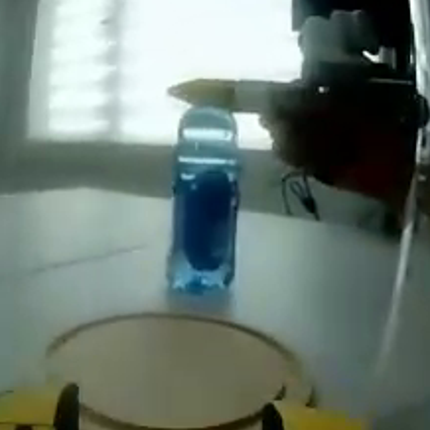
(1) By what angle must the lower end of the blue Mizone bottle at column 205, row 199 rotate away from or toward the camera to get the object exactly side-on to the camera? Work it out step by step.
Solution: Ends: lower column 202, row 292; upper column 208, row 107
Axis, upper to lower (right, down, forward): [-0.04, 0.99, 0.14]
Result: turn it toward the camera by 6 degrees
